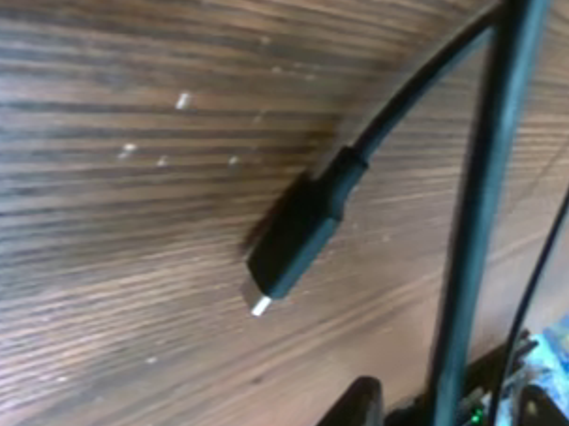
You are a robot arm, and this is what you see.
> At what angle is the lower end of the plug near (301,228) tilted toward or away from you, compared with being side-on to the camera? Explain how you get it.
Ends: lower (245,309); upper (355,150)
Axis, upper to lower (right, down, forward): x=-0.51, y=0.78, z=0.37
Result: 22 degrees away
